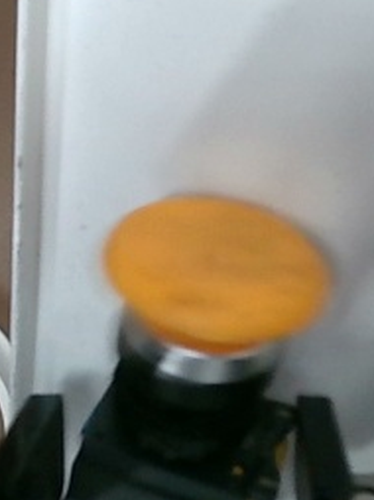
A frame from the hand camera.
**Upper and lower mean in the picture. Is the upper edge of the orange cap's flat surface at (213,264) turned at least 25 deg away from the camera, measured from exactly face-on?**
yes

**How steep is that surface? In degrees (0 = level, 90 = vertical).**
64 deg

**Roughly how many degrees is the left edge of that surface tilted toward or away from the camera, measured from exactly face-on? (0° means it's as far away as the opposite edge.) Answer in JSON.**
{"direction": "toward", "degrees": 2}

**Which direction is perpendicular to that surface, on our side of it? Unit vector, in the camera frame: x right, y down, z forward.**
(0.00, -0.57, -0.82)

